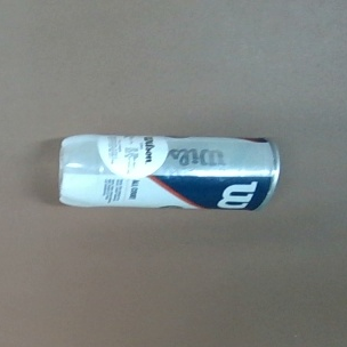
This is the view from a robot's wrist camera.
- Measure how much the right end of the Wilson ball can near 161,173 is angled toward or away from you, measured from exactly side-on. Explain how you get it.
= Ends: right 278,178; left 58,168
Axis, left to right (right, down, forward): [0.96, 0.08, 0.28]
Result: 15° away
